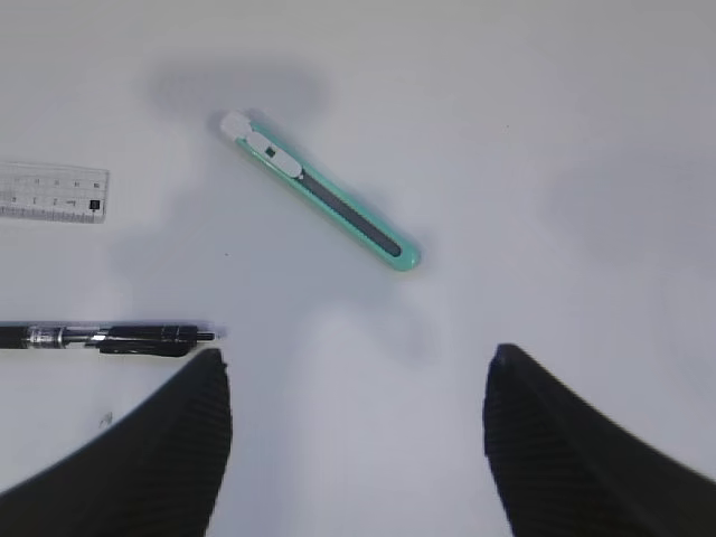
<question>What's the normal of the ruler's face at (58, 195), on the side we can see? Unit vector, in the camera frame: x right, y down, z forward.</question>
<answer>(0.03, -0.06, -1.00)</answer>
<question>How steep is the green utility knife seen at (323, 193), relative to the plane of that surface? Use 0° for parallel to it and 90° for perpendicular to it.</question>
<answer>2 degrees</answer>
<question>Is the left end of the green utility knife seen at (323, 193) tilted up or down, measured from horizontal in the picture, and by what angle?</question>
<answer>up by 38 degrees</answer>
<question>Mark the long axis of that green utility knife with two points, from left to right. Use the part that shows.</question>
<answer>(226, 115) and (415, 266)</answer>
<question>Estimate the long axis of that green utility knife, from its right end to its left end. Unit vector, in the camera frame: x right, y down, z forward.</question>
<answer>(-0.78, -0.62, -0.02)</answer>
